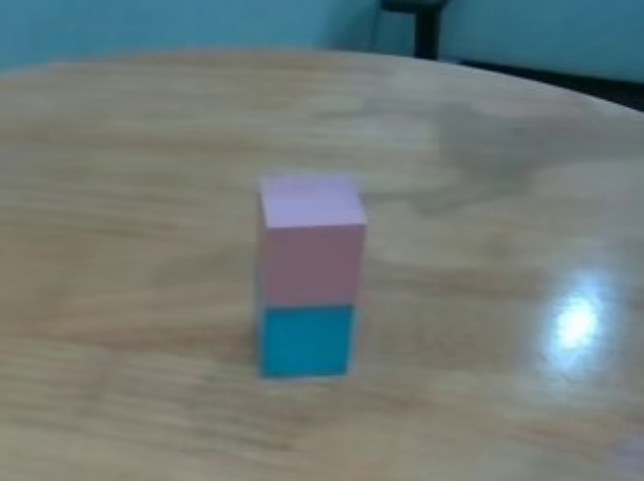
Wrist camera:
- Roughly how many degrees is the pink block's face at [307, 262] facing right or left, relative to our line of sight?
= 9 degrees right
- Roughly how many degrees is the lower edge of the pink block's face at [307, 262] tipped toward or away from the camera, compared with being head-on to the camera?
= 35 degrees away
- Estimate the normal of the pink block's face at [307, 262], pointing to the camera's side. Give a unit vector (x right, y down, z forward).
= x=0.14, y=0.55, z=-0.83
